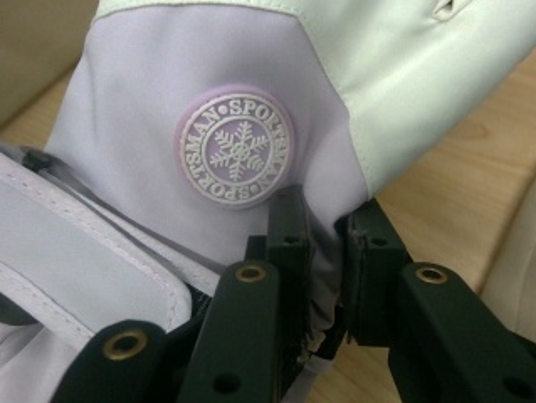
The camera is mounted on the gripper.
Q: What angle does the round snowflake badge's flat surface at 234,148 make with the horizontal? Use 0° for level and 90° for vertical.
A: 45°
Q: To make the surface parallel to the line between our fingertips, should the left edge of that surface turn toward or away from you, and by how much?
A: turn it away from me by 8°
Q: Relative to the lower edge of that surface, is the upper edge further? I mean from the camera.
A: no
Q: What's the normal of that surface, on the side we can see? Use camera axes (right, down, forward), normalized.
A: x=0.10, y=0.28, z=-0.95
